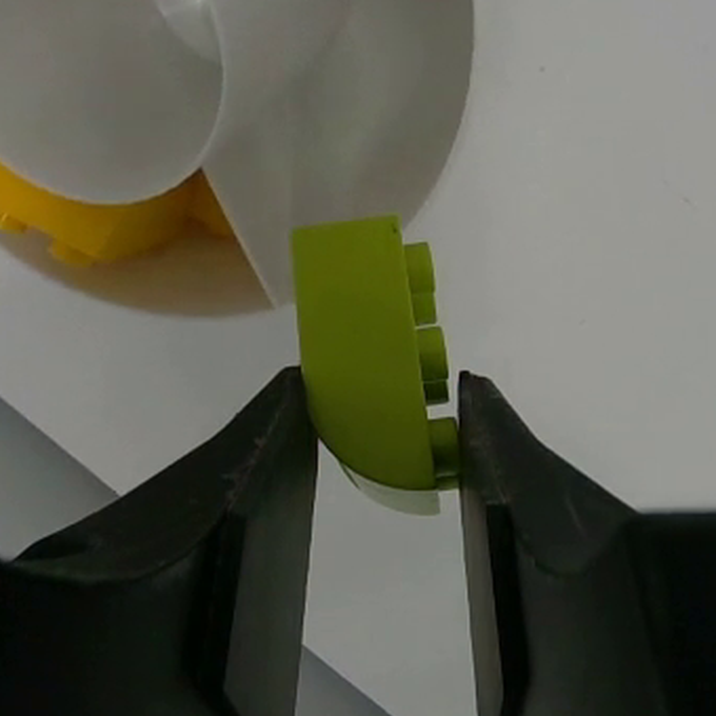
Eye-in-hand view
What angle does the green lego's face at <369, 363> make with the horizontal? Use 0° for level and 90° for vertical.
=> 38 degrees
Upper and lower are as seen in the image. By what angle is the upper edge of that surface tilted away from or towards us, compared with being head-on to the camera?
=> 2 degrees away
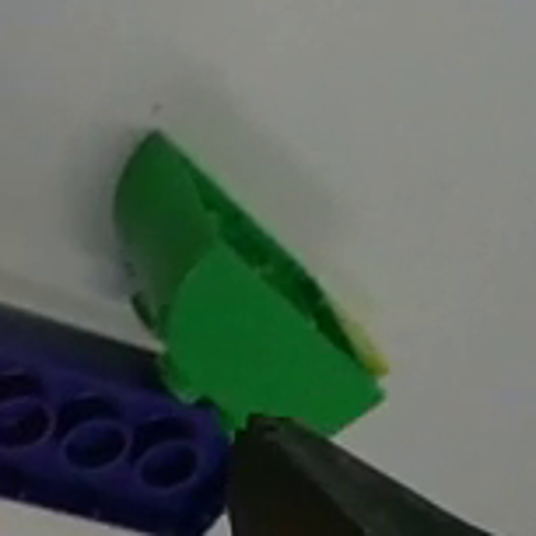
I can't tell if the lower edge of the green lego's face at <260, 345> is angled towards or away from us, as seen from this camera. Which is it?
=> away
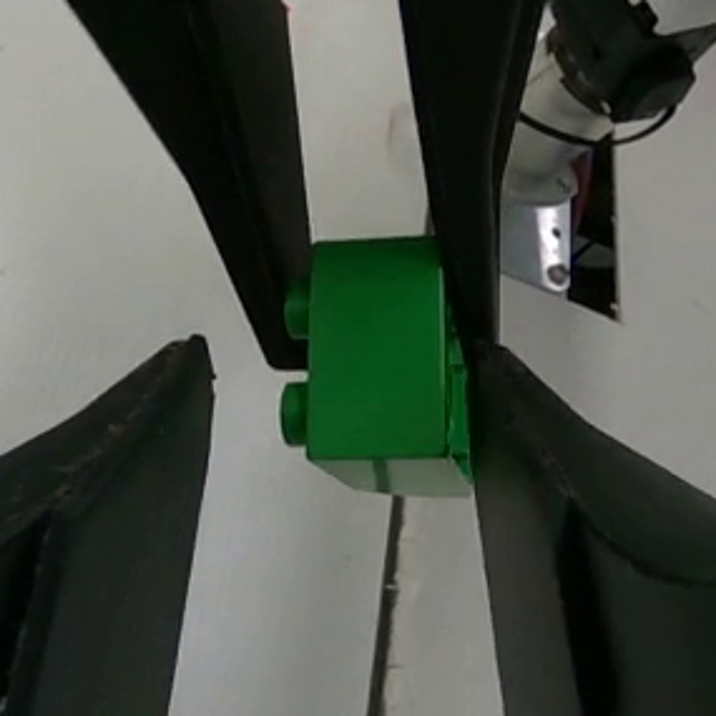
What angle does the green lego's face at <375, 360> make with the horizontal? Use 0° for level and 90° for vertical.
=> 42 degrees
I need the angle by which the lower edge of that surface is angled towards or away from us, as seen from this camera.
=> 12 degrees towards
